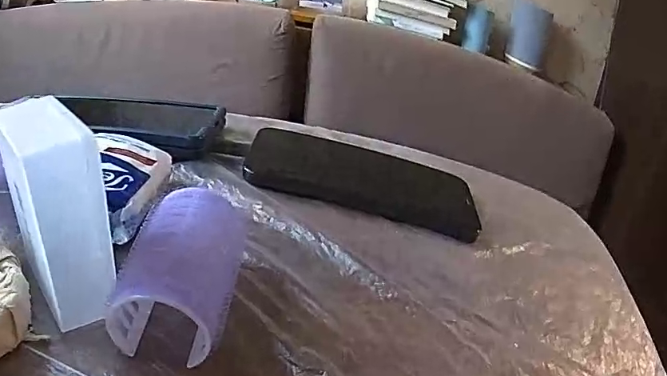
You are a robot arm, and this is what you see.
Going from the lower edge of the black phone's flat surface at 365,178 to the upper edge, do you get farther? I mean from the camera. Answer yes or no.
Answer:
yes
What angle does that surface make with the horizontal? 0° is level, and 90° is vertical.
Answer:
0°
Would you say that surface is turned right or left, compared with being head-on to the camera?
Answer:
right
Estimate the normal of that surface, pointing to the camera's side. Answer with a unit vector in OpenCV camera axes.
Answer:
(0.21, -0.85, -0.49)
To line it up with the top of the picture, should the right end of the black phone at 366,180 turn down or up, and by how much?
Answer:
turn it up by 16°
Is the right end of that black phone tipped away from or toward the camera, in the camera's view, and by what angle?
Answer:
away from the camera by 5°
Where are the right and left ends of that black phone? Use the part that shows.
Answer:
483,219 and 246,151
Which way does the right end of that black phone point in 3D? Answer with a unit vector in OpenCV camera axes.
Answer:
(0.97, 0.23, 0.02)
